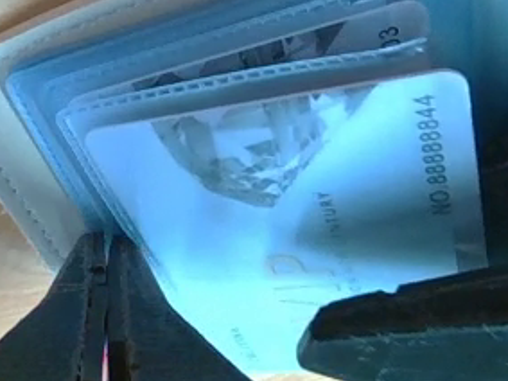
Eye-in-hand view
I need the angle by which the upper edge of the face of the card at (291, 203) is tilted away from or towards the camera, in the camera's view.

towards by 45°

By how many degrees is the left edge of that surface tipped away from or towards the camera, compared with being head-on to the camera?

away by 4°

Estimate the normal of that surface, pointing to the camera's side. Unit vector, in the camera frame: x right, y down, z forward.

[-0.08, 0.70, -0.71]

